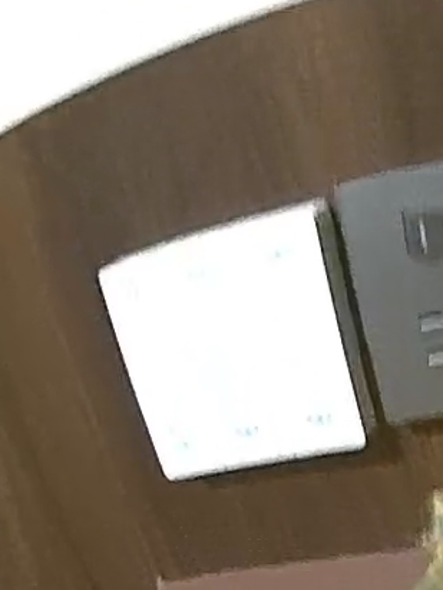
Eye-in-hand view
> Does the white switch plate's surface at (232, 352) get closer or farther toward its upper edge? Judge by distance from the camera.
closer
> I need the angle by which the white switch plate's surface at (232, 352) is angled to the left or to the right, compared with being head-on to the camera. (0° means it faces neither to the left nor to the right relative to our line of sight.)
to the left by 27°
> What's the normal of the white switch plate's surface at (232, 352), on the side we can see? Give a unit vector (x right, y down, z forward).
x=-0.44, y=0.29, z=-0.85
